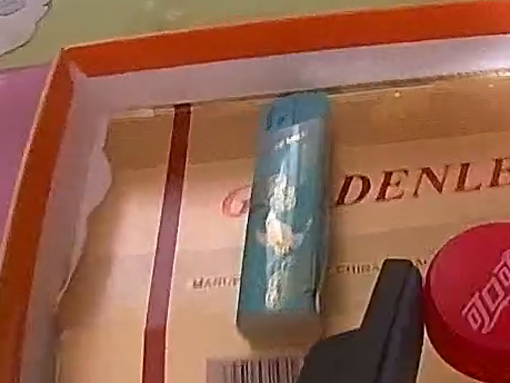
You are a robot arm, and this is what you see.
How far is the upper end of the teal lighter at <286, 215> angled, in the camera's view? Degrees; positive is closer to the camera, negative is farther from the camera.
-39
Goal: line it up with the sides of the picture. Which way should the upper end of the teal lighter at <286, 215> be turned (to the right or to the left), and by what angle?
Turn it 5° to the left.
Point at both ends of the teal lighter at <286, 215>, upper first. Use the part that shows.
<299, 90> and <278, 340>
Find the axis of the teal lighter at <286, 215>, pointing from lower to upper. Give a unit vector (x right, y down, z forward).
[0.11, -0.77, 0.63]
